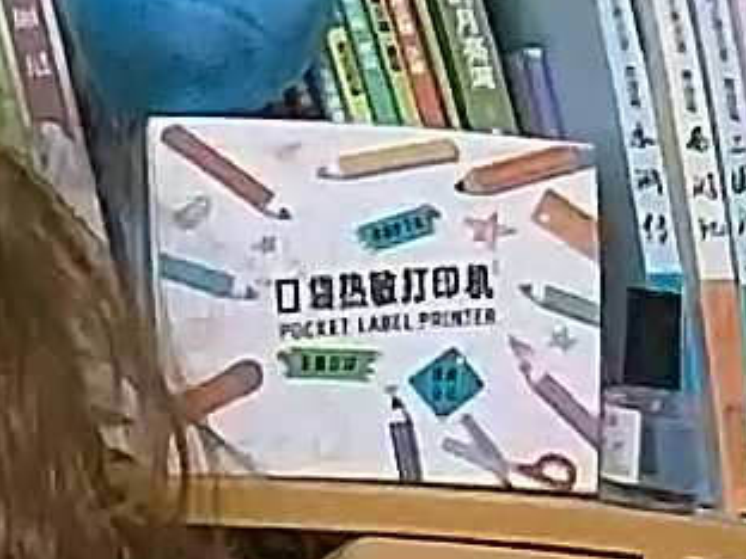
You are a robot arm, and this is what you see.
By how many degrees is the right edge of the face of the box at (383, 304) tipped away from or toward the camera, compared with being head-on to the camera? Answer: Away by 13 deg.
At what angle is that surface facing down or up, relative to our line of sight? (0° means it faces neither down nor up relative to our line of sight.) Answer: Up by 2 deg.
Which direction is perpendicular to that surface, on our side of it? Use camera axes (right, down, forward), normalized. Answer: x=0.22, y=-0.04, z=-0.97
